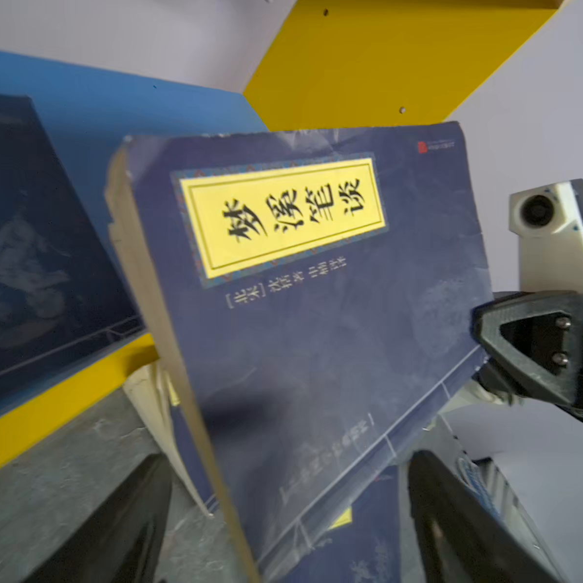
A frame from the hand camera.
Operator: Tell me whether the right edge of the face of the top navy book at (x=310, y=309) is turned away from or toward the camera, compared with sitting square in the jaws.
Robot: Away.
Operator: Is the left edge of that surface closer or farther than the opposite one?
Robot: Closer.
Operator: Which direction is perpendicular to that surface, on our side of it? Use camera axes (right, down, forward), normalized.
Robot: (0.63, -0.09, -0.77)
